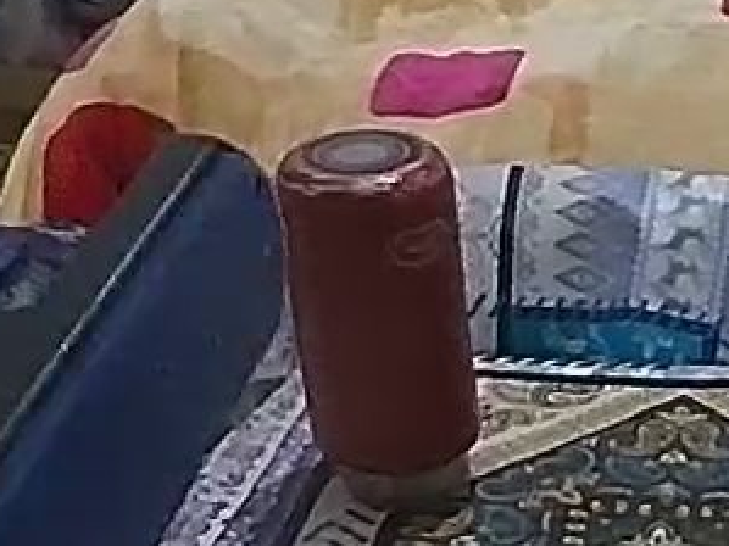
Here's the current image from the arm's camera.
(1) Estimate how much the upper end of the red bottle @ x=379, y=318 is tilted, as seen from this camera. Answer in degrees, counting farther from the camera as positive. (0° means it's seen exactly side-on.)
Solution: -26
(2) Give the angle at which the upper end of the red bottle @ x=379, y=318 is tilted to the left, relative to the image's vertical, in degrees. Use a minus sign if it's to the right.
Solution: 9
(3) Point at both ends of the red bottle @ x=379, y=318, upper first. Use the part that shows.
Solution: x=354, y=129 and x=411, y=506
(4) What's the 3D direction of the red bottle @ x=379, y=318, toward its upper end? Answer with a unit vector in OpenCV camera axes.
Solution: x=-0.10, y=-0.91, z=-0.41
